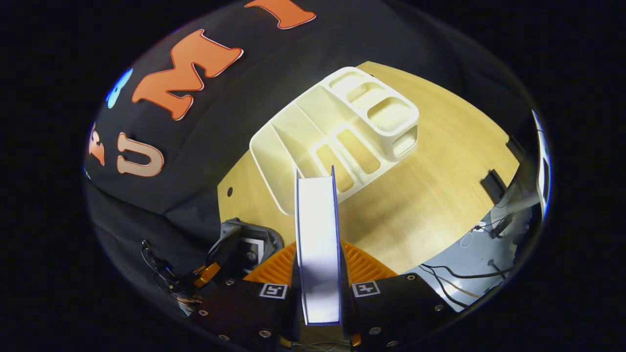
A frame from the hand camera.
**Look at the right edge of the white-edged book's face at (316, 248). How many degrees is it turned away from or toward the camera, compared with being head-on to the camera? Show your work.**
Normal (right, down, forward): [-0.06, -0.40, -0.91]
Result: toward the camera by 2 degrees

